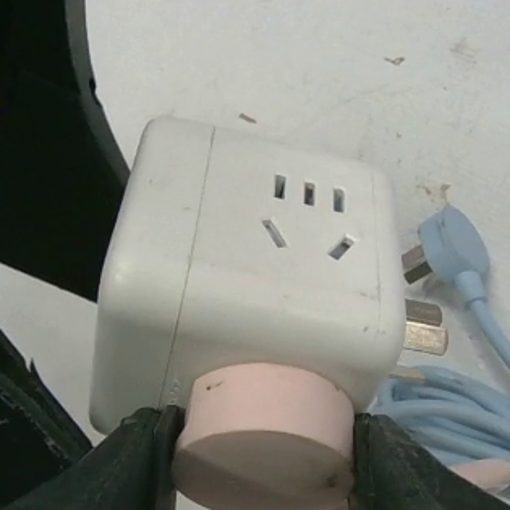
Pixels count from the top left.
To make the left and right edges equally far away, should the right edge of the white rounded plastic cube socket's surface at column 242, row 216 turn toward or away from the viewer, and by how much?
turn it 13° toward the viewer

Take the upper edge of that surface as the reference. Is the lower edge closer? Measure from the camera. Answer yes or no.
yes

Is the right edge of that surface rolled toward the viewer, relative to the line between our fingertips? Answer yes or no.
no

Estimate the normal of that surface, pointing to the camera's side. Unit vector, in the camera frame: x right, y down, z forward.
x=0.18, y=-0.65, z=-0.73

